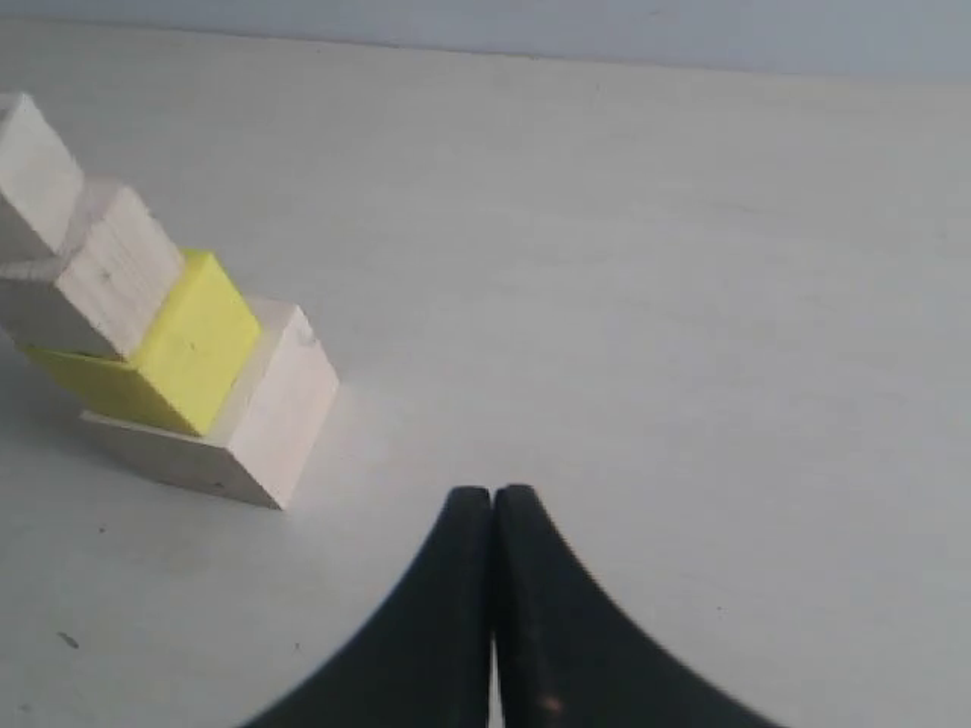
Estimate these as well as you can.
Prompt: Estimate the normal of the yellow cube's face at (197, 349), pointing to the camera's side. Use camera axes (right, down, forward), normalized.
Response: x=0.95, y=0.20, z=-0.26

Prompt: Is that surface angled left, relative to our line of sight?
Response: No.

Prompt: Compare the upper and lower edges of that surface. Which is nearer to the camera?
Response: The upper edge.

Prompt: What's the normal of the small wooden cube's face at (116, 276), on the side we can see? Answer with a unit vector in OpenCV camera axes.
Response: x=0.95, y=0.14, z=-0.26

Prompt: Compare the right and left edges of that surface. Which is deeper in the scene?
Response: The right edge.

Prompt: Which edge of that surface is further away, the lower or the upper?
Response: The lower edge.

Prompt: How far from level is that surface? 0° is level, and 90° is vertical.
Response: 87 degrees.

